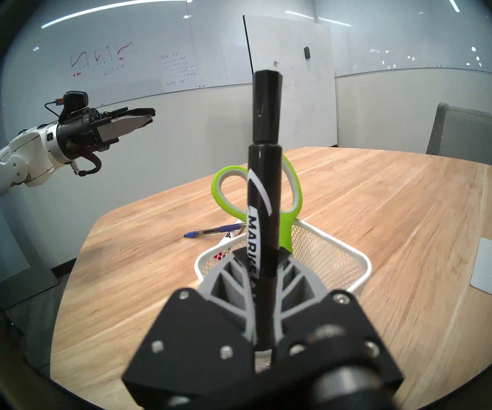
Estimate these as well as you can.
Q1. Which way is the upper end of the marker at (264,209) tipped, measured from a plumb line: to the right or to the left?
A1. Right

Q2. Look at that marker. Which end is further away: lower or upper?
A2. Lower

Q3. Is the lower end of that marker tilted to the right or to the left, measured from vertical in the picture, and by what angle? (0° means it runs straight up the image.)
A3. Left by 1°

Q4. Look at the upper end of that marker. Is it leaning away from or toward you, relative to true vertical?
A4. Away

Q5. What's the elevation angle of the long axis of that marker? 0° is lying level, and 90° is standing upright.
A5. 74°

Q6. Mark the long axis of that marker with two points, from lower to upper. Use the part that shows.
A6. (262,350) and (266,70)

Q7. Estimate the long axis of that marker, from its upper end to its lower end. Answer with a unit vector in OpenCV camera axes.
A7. [0.00, 0.98, 0.22]

